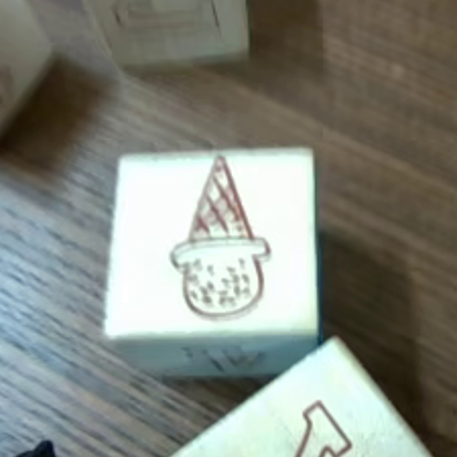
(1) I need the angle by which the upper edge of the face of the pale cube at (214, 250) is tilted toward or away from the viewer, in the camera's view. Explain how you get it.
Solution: Normal (right, down, forward): [-0.17, -0.36, -0.92]
Result: away by 19 degrees
